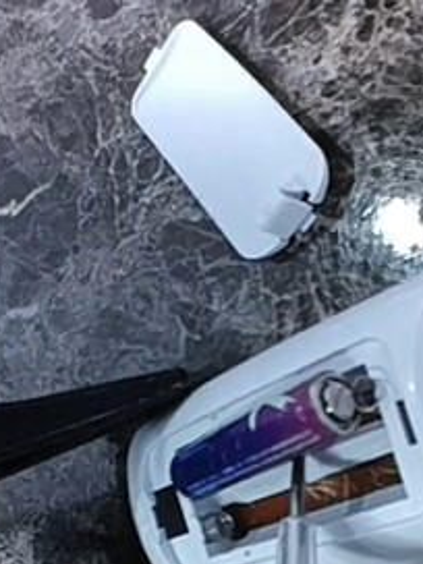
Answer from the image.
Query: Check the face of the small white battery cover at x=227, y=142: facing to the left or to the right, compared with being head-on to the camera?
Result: left
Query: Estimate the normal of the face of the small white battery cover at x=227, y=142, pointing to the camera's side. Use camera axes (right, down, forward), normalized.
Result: (-0.72, -0.04, -0.70)
